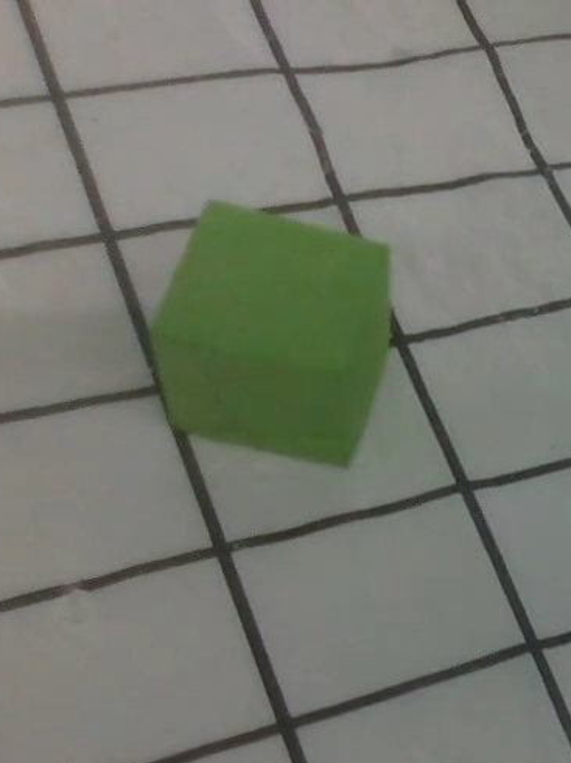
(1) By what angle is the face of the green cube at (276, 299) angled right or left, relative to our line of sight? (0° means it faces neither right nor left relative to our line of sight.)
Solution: left by 3 degrees
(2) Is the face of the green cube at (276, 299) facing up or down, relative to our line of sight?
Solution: up
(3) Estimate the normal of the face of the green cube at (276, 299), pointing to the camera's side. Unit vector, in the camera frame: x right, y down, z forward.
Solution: [-0.04, -0.55, -0.83]
